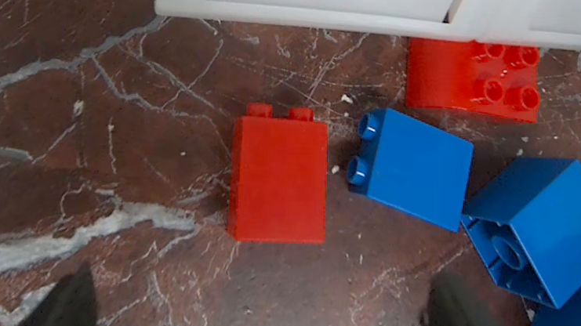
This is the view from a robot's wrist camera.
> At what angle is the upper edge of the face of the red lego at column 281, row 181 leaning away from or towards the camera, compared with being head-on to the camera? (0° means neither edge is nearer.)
3° towards
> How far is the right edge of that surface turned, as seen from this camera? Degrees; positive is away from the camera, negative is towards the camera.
17
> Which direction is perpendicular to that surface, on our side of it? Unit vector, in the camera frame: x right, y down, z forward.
x=0.30, y=0.02, z=-0.95
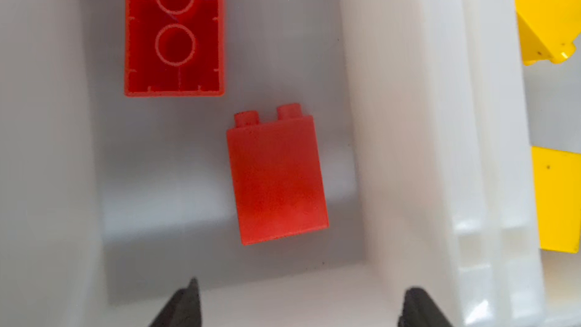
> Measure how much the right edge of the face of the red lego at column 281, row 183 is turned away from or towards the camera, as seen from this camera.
3° away
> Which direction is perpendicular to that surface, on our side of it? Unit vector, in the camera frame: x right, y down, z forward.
x=0.07, y=0.18, z=-0.98
